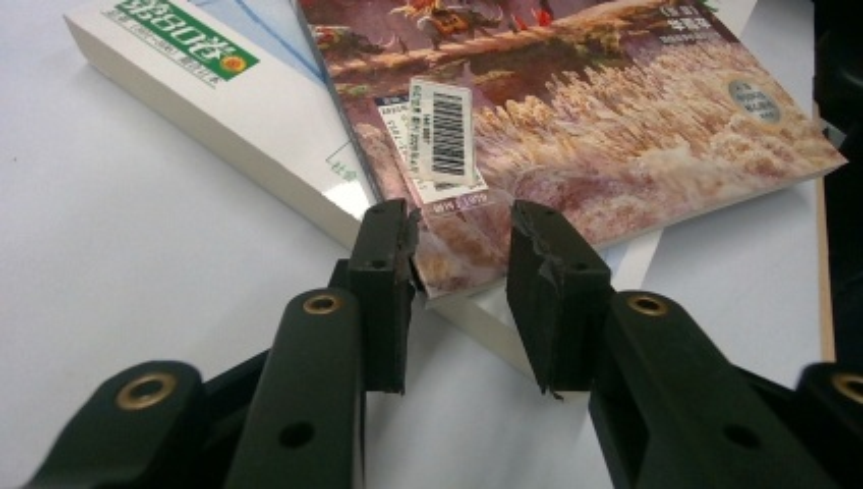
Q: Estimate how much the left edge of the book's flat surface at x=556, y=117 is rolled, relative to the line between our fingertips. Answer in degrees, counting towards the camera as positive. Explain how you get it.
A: Normal (right, down, forward): x=0.20, y=-0.48, z=-0.86
Line between the fingertips: x=1.00, y=0.00, z=0.00
Result: 11
